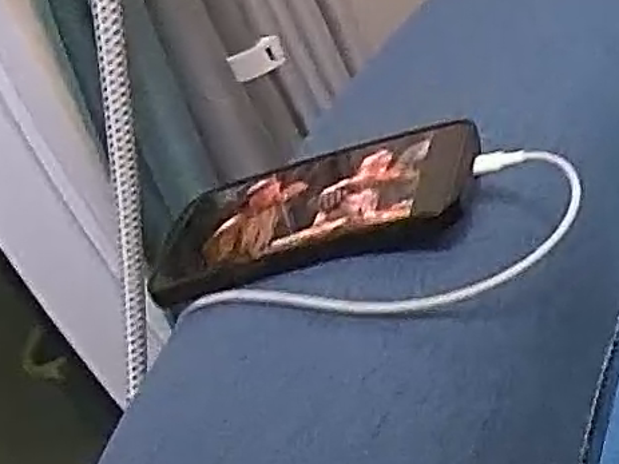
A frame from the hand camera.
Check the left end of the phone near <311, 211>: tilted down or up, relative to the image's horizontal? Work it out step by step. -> Ends: left <144, 267>; right <483, 165>
Result: down
